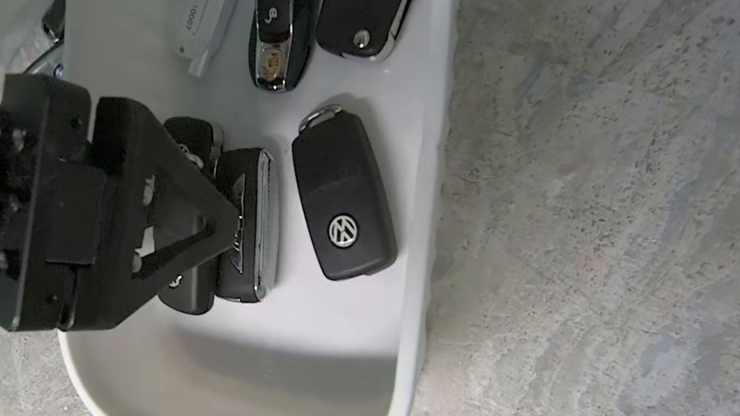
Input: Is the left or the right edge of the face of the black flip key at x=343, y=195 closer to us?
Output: The right edge
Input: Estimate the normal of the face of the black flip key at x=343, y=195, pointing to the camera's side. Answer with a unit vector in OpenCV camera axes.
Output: (-0.26, -0.11, -0.96)
